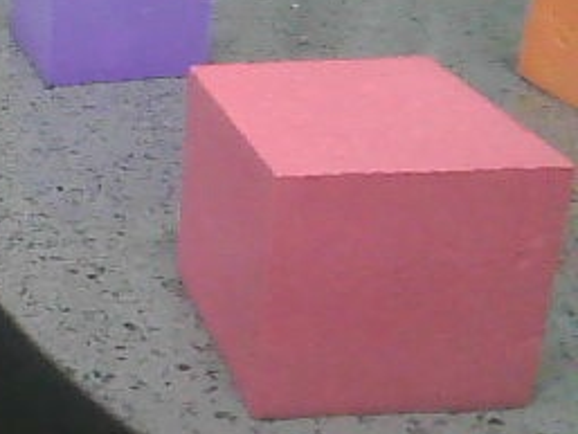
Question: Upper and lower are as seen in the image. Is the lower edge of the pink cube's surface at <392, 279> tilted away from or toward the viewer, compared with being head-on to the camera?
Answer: Away.

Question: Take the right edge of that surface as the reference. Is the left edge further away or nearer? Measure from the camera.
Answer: Nearer.

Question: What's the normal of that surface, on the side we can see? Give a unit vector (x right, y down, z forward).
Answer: (0.32, 0.48, -0.81)

